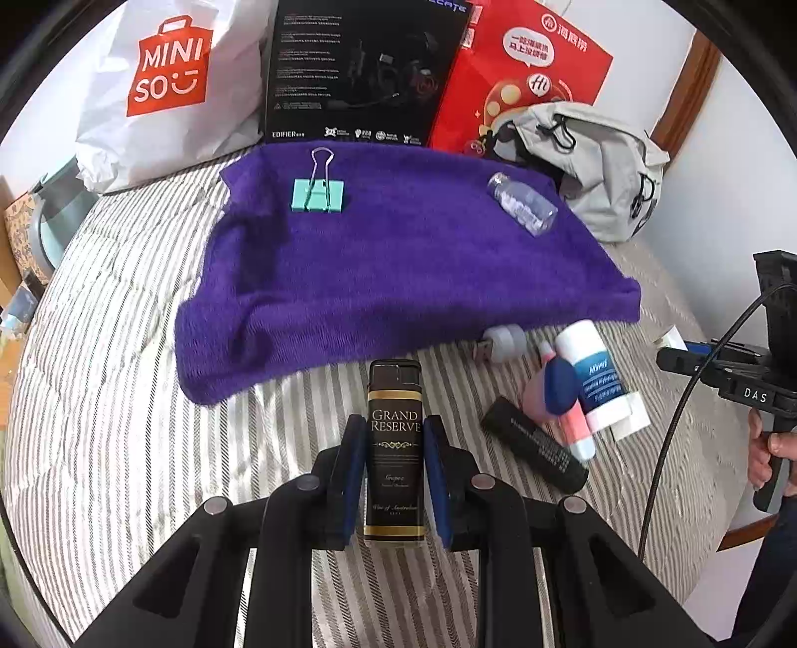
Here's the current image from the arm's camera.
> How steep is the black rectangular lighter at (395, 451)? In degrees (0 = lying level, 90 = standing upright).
4 deg
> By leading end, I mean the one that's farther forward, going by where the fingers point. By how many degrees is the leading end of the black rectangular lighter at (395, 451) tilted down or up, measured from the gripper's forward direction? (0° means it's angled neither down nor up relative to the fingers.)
up by 47 deg
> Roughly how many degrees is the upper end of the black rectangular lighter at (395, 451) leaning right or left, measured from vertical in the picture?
right by 1 deg
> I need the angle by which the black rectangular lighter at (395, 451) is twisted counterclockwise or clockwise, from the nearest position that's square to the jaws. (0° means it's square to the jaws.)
clockwise by 2 deg
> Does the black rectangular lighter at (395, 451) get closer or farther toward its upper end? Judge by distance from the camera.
farther
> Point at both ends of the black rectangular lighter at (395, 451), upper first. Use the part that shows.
(397, 358) and (392, 542)
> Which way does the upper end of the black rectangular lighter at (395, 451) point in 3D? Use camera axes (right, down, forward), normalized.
(0.02, -0.85, 0.52)
